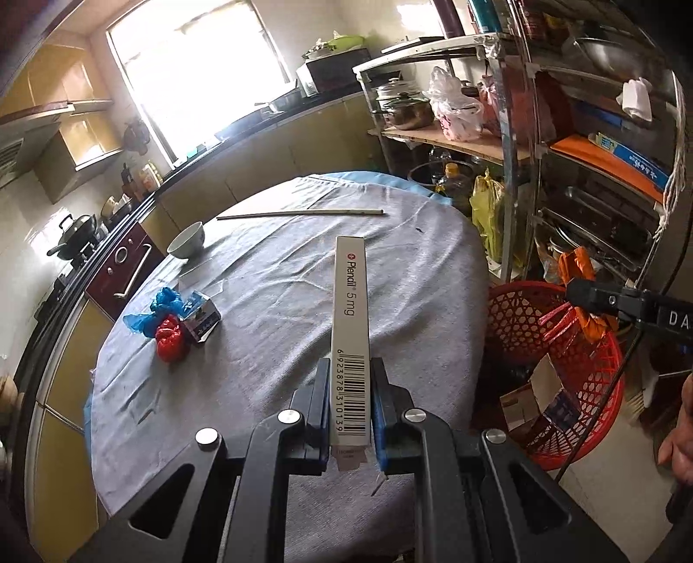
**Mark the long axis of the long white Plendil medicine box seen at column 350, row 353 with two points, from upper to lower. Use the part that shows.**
column 351, row 236 and column 349, row 470

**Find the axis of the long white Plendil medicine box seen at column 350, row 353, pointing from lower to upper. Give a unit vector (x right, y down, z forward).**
[0.02, -0.81, 0.59]

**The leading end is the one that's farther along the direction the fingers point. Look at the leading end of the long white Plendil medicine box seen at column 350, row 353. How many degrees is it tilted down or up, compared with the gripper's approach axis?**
42° up.

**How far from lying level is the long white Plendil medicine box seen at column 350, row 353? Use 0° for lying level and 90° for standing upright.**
9°.

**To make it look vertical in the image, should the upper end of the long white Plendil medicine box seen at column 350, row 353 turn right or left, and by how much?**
Turn it 1° left.

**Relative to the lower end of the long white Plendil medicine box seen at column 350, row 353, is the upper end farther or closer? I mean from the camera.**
Farther.

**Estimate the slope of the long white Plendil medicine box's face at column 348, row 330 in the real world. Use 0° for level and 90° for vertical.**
28°.

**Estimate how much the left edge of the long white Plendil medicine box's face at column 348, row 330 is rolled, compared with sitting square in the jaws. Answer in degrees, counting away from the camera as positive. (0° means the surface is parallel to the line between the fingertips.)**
-7

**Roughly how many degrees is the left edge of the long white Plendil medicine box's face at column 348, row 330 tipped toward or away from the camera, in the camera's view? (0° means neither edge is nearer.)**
9° toward the camera.

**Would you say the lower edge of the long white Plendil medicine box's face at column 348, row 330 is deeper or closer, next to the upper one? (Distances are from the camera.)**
Closer.

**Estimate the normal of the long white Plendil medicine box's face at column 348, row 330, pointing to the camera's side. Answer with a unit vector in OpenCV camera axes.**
[0.13, -0.60, -0.79]

